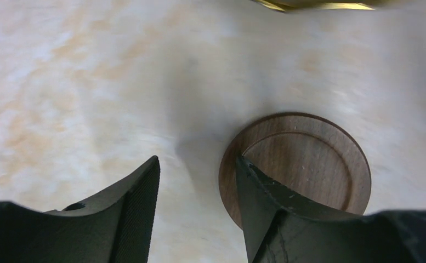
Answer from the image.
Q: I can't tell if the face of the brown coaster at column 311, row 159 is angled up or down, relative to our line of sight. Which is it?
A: down
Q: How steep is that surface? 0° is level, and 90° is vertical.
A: 2°
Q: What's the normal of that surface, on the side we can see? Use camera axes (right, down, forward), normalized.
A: (-0.13, 0.13, -0.98)
